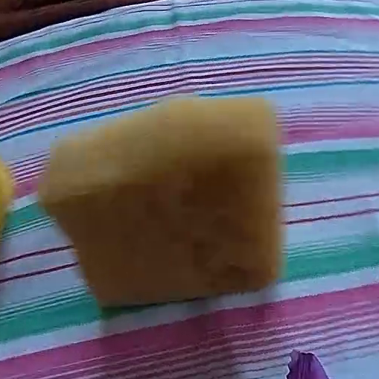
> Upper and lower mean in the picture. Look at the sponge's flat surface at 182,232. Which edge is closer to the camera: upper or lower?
upper
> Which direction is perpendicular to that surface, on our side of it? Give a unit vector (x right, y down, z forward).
(0.00, 0.77, -0.63)
